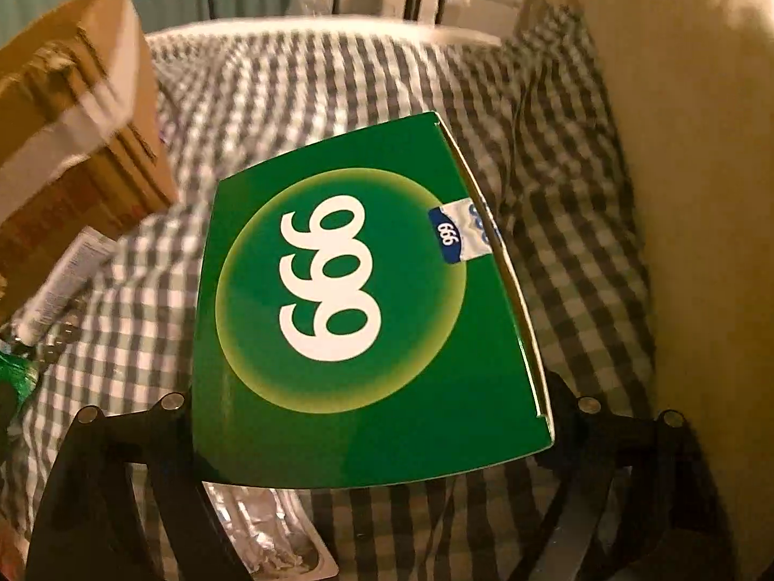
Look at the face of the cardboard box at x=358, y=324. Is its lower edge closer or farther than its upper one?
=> Closer
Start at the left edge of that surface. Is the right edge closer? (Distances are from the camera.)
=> Yes
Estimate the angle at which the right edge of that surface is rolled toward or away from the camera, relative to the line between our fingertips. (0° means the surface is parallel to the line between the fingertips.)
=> Toward by 13 deg
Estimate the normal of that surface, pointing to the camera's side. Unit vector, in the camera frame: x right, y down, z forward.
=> [-0.20, -0.35, -0.92]
